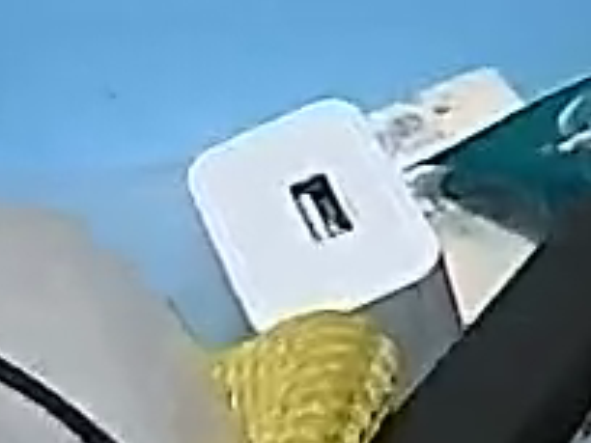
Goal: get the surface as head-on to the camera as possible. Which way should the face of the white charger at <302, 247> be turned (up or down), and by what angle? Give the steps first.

Normal (right, down, forward): [-0.23, -0.70, -0.68]
Result: Turn it down by 45 deg

